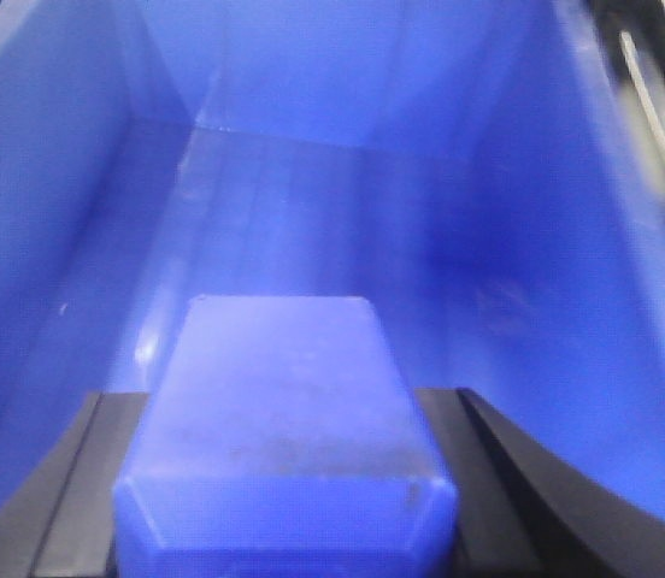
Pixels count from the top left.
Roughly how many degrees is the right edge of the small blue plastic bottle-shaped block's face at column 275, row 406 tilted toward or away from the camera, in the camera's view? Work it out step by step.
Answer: Normal (right, down, forward): [0.04, -0.92, -0.39]
Result: 1° away
